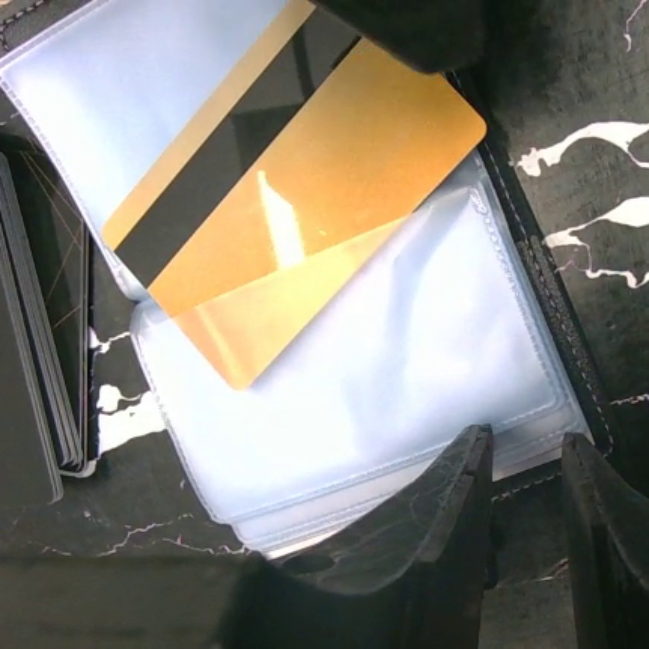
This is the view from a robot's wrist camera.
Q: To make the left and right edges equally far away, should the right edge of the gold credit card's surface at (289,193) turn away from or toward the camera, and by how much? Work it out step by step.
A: Normal (right, down, forward): [-0.47, 0.02, -0.88]
Result: Turn it away from the camera by 30 deg.
